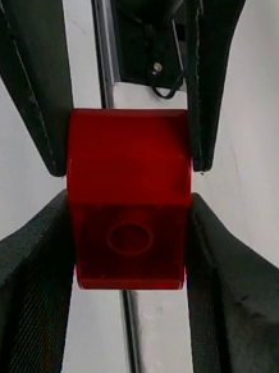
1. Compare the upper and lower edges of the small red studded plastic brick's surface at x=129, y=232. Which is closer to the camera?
Upper.
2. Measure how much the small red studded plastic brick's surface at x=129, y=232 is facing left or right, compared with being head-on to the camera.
3° left.
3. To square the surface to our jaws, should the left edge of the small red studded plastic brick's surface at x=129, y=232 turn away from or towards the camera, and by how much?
0°.
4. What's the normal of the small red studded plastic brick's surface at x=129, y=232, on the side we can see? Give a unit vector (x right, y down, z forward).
[-0.02, 0.63, -0.77]
